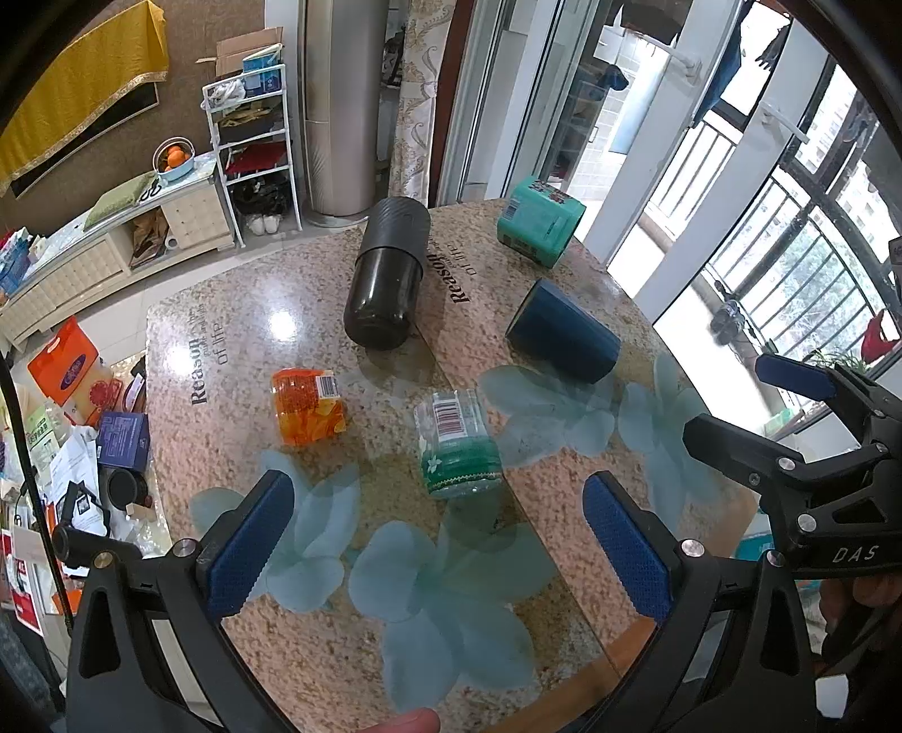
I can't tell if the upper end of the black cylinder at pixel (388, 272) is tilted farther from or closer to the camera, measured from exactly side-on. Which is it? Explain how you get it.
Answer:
Ends: upper (404, 197); lower (374, 349)
Axis, lower to upper (right, down, forward): [0.07, -0.93, 0.36]
Result: Farther.
